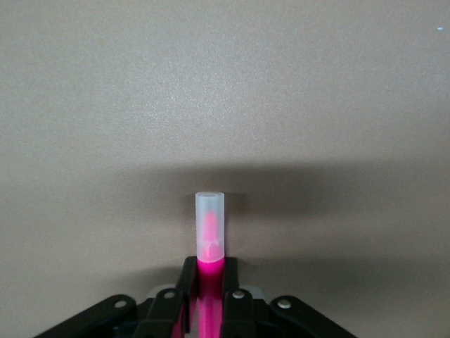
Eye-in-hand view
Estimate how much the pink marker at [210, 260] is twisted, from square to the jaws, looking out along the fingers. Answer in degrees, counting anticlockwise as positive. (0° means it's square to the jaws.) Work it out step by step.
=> Ends: upper [210, 192]; lower [210, 337]
Axis, lower to upper (right, down, forward): (0.01, -1.00, -0.07)
Fingers: (0.01, -0.08, 1.00)
Result: -1
